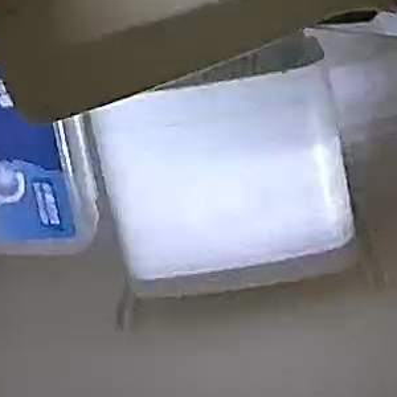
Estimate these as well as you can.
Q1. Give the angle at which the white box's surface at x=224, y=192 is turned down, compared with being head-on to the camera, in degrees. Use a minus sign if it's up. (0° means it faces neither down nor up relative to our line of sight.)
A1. 34

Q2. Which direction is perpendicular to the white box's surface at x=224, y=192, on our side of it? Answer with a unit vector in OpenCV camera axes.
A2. x=-0.02, y=0.56, z=-0.83

